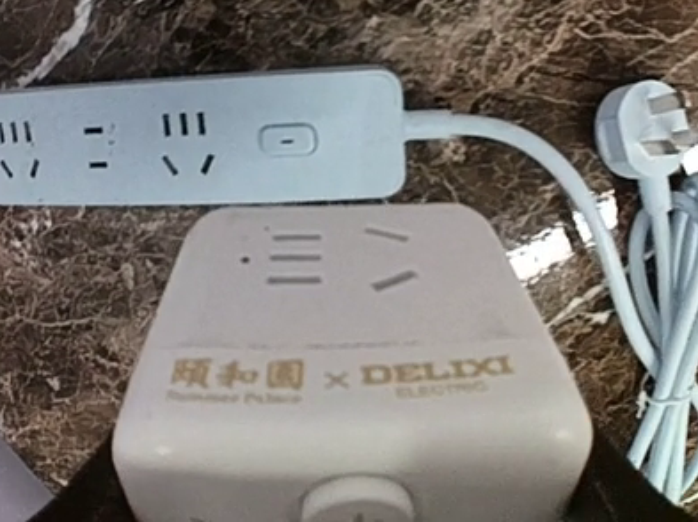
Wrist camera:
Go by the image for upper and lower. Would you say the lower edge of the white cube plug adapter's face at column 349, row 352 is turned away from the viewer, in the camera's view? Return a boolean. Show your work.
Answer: Normal (right, down, forward): x=0.01, y=-0.86, z=-0.51
Result: False
